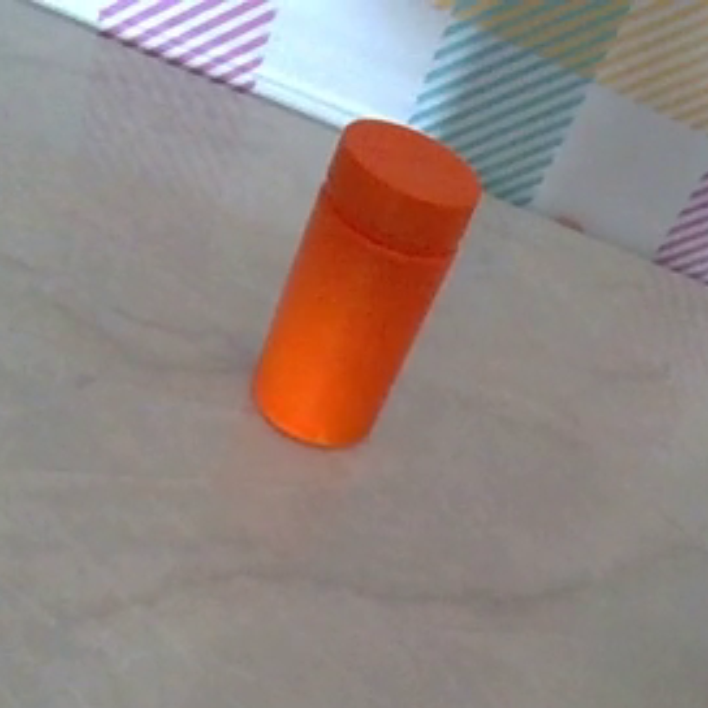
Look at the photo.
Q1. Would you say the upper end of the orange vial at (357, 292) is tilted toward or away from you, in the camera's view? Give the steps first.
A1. Ends: upper (414, 131); lower (305, 442)
Axis, lower to upper (right, down, forward): (0.30, -0.80, -0.52)
Result: Toward

